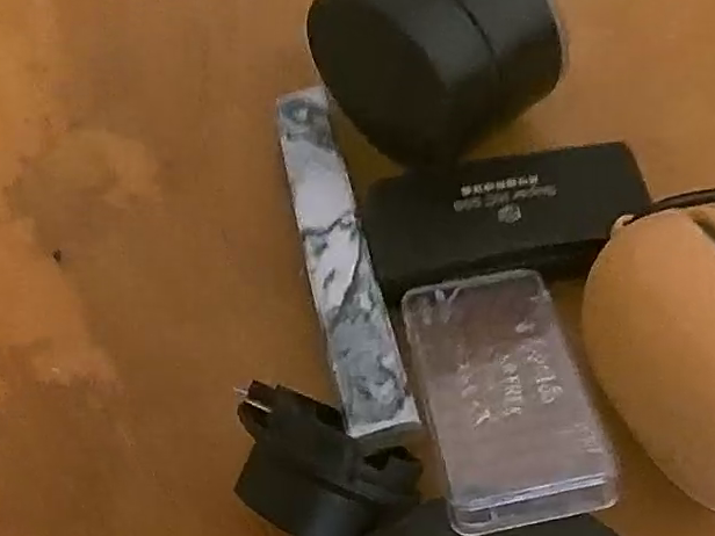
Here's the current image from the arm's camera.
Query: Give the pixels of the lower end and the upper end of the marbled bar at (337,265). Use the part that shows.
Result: (384,439) and (295,91)
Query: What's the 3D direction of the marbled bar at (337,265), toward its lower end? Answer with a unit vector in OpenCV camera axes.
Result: x=0.20, y=0.72, z=-0.66
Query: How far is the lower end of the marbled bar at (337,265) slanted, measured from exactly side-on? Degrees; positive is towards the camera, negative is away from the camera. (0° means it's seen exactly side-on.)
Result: 44
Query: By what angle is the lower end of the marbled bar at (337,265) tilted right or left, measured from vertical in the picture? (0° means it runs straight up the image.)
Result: 14 deg right
